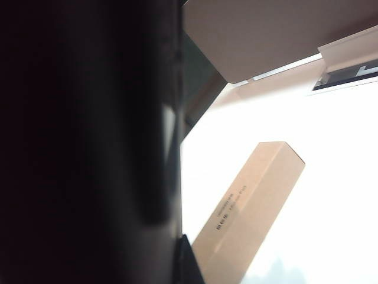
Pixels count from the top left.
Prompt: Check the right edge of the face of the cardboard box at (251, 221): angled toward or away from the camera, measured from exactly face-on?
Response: away from the camera

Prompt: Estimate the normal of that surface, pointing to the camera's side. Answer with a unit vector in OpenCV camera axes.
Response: x=0.42, y=-0.06, z=-0.90

